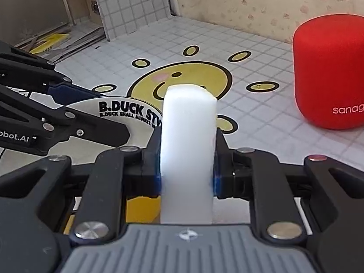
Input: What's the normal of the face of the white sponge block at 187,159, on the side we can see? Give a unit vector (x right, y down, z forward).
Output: x=-0.02, y=0.10, z=-0.99
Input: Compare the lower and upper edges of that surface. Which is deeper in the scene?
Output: the lower edge
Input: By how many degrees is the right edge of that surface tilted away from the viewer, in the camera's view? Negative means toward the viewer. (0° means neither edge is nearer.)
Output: 0
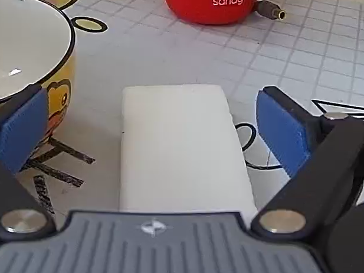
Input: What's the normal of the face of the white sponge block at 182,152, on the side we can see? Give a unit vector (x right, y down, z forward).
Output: x=0.05, y=-0.73, z=-0.68
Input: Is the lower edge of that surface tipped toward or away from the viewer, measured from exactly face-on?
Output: toward the viewer
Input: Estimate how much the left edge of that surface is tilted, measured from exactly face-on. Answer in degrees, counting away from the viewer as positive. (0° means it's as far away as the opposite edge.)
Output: -4
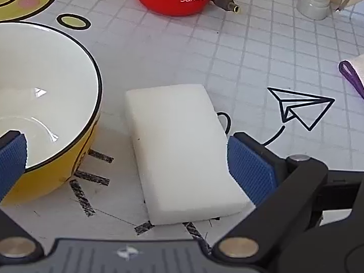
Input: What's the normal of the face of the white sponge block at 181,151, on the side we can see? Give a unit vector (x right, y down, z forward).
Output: x=0.14, y=-0.59, z=-0.80
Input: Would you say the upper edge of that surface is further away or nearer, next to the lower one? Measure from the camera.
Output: further away
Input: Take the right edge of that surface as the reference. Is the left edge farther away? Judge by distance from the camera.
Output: no
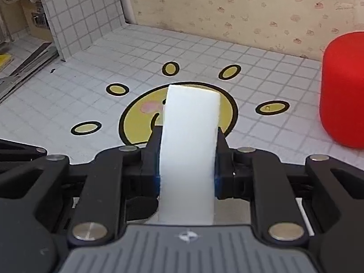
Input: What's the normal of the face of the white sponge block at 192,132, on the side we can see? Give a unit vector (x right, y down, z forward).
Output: x=0.04, y=-0.08, z=-1.00
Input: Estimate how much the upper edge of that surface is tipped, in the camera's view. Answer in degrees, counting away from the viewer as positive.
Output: 5
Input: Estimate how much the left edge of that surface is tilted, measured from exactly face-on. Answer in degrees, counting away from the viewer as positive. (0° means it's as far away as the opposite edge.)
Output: -4
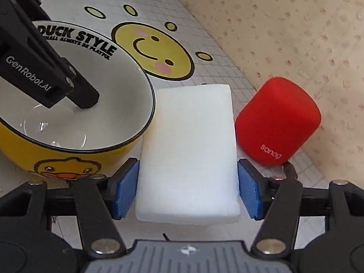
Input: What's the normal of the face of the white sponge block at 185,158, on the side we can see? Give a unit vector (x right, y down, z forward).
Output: x=-0.09, y=-0.55, z=-0.83
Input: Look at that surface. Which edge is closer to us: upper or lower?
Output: the lower edge
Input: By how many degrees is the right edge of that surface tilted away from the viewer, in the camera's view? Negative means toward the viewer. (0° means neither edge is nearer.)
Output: -5
